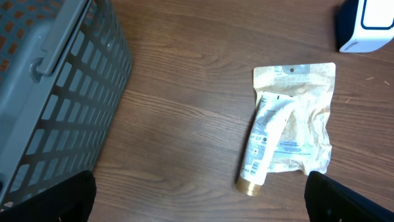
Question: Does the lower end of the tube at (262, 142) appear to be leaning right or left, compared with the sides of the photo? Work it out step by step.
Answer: Ends: lower (245, 193); upper (279, 92)
Result: left

